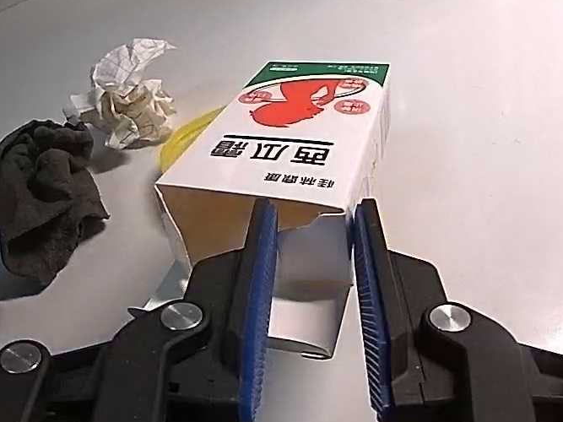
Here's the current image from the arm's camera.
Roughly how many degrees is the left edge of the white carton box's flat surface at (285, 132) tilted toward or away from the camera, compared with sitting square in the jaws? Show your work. Normal (right, down, forward): (-0.06, -0.80, -0.60)
Line between the fingertips: (1.00, 0.01, -0.06)
Result: 2° away from the camera
